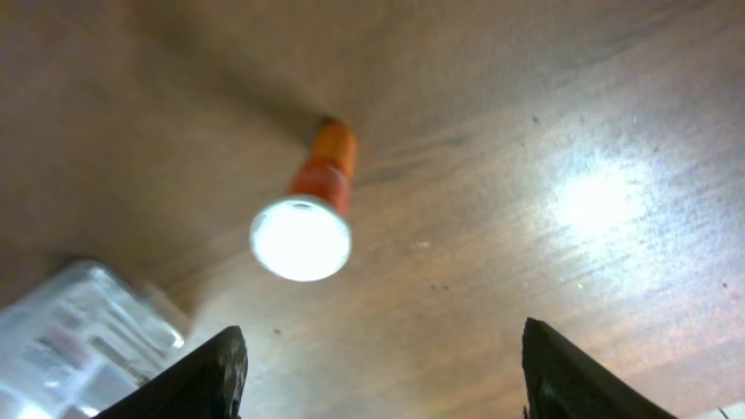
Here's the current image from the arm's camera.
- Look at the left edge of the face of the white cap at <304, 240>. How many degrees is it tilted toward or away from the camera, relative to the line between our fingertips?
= 3 degrees away.
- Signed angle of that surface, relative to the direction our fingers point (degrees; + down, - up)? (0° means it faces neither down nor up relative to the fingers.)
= 1
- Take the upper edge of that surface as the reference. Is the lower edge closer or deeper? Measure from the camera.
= Deeper.
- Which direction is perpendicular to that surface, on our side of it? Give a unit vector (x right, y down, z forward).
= [-0.05, 0.43, -0.90]
